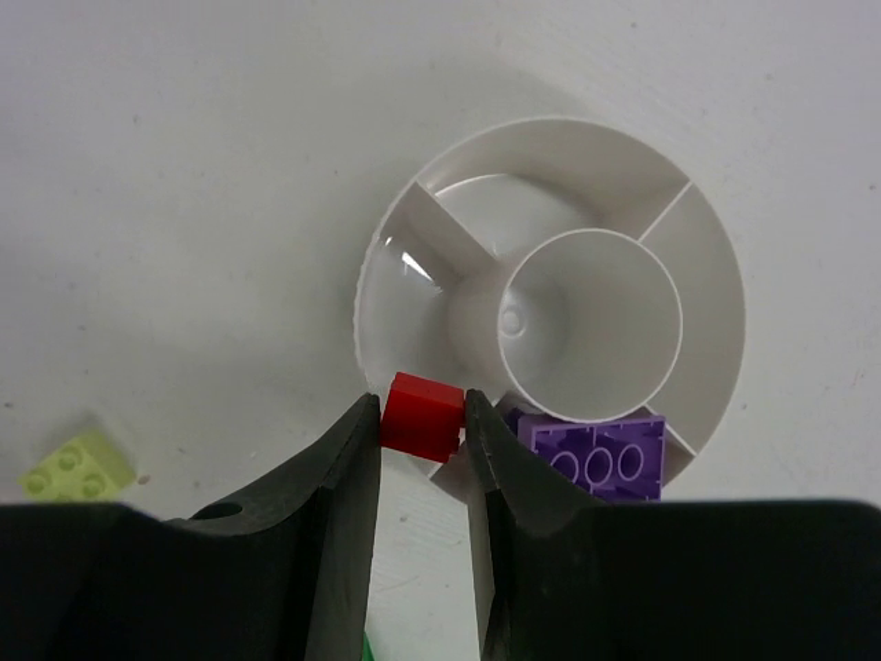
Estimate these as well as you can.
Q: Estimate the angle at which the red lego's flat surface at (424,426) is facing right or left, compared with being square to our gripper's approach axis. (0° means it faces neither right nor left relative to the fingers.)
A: 1 degree left
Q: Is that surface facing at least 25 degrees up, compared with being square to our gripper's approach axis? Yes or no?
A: yes
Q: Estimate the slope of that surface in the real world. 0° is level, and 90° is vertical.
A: 13 degrees
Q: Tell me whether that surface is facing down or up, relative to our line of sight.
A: down
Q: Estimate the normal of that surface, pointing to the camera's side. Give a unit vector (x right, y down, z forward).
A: [-0.02, 0.16, -0.99]
